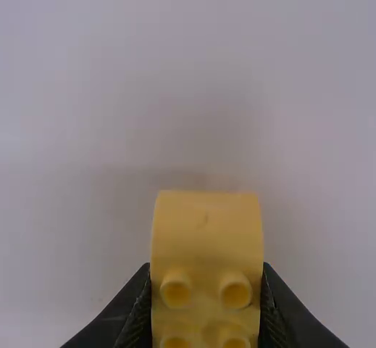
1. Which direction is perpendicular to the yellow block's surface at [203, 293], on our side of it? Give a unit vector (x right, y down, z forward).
x=-0.07, y=-0.02, z=-1.00
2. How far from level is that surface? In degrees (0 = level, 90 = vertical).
11°.
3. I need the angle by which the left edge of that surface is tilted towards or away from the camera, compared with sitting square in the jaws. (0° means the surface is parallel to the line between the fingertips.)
1° away.
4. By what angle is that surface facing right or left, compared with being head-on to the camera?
1° left.
